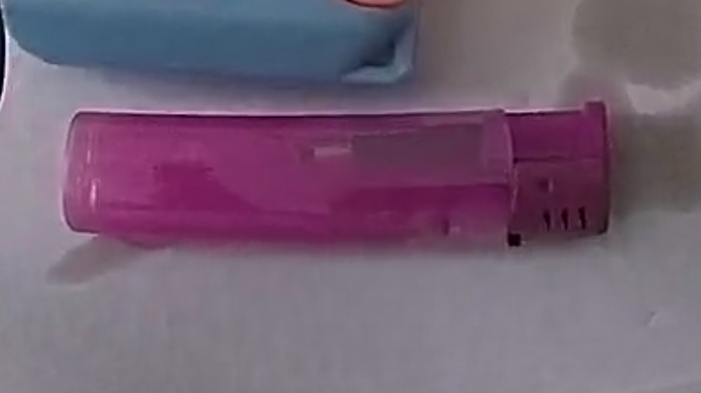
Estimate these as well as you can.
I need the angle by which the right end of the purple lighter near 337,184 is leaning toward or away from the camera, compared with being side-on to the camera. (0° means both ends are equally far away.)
9 degrees toward
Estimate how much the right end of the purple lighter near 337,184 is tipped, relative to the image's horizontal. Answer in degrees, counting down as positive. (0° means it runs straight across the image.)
-1
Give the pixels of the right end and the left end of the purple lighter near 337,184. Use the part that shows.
610,170 and 64,178
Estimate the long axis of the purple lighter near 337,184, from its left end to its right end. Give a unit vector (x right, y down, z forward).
(0.99, -0.02, -0.13)
